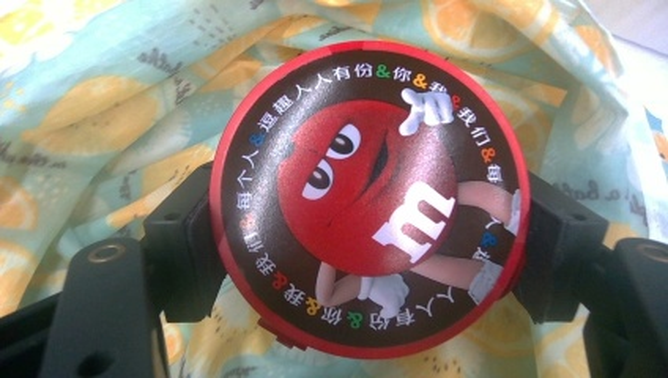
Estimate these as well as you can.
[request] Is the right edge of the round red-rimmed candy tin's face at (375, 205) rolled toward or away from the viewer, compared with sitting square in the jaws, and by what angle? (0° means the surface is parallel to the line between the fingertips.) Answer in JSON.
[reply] {"direction": "toward", "degrees": 2}
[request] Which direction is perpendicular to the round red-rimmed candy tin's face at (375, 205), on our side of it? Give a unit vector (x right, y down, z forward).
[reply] (-0.03, -0.02, -1.00)
